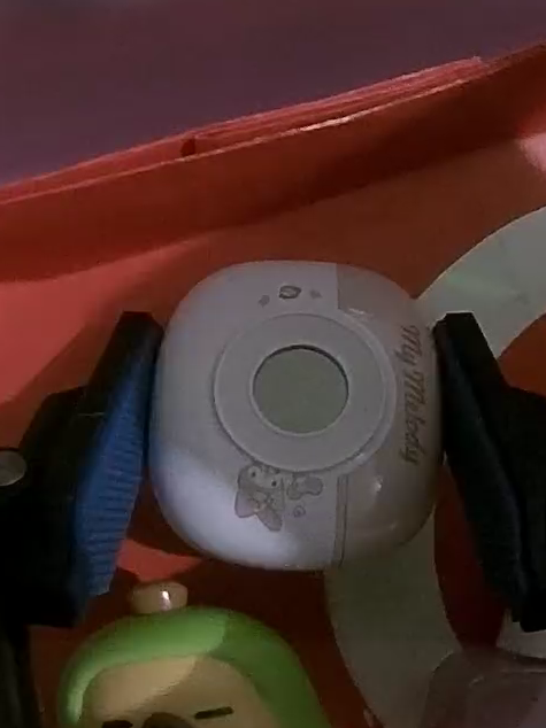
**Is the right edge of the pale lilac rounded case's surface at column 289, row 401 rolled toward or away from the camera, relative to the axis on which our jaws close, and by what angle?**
0°

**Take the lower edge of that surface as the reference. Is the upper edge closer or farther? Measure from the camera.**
farther

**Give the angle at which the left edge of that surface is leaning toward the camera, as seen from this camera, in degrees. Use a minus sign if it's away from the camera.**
0

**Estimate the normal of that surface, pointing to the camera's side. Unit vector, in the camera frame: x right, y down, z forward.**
[-0.01, -0.30, -0.95]

